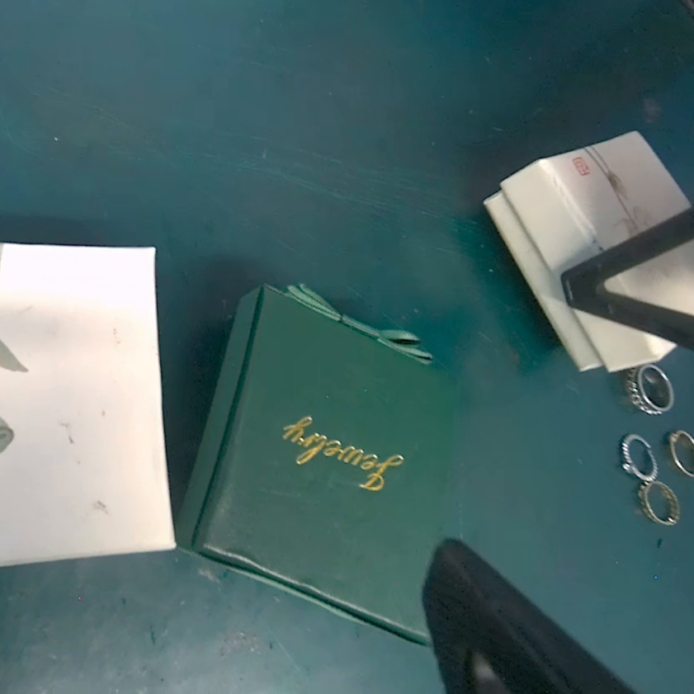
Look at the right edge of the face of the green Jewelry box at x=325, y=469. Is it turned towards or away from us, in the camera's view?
away

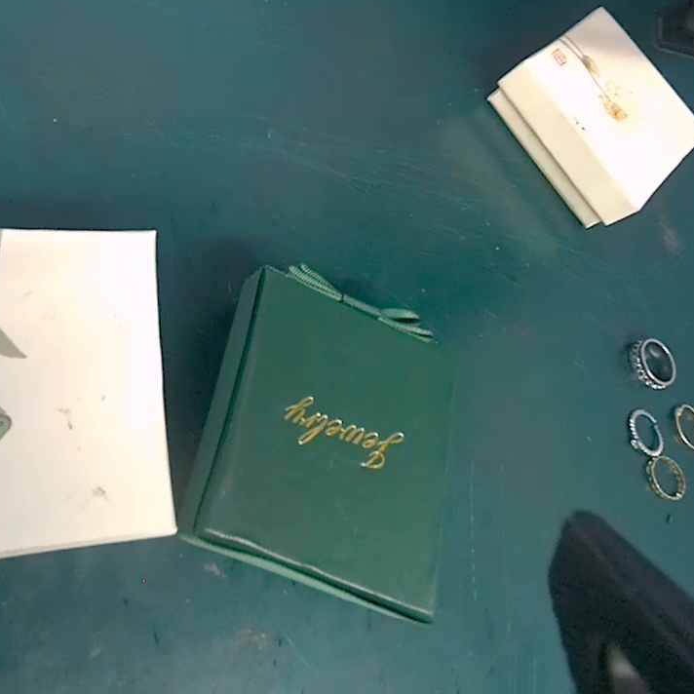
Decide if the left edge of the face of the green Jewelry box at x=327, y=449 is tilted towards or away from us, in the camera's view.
towards

